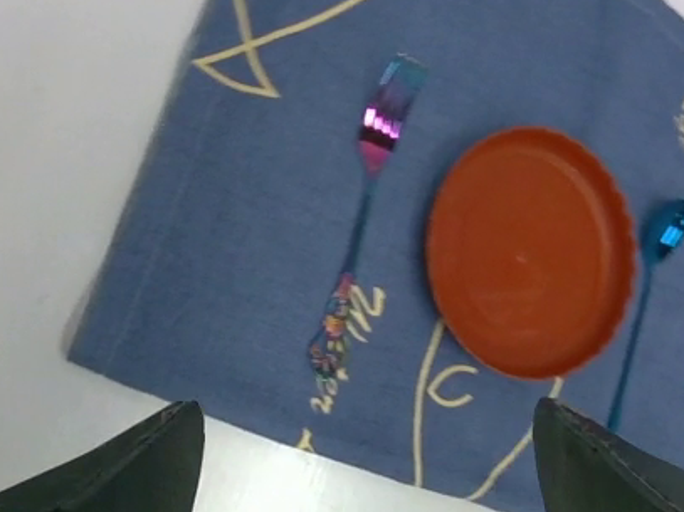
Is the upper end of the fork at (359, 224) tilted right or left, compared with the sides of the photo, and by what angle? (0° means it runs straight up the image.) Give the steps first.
Ends: upper (401, 54); lower (320, 383)
Result: right by 14°

